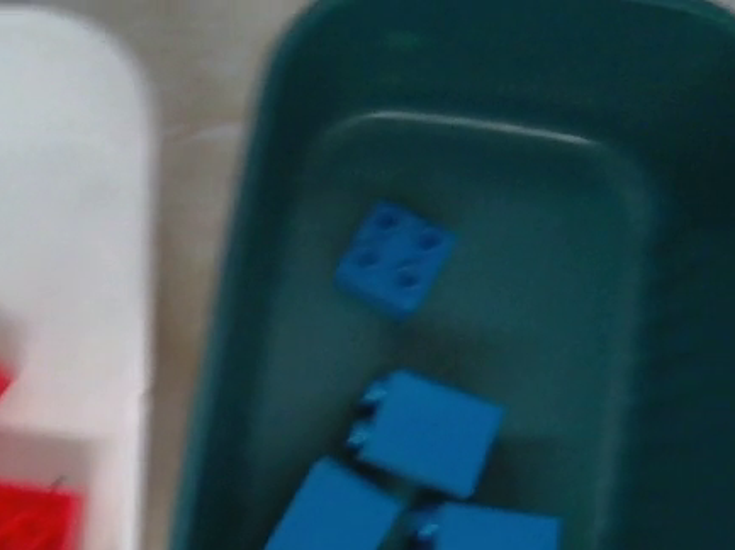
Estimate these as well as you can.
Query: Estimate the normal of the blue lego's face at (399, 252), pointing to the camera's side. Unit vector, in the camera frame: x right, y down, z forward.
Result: [0.14, -0.30, -0.94]
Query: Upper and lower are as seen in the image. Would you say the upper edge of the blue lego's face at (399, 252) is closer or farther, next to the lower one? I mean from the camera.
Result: Farther.
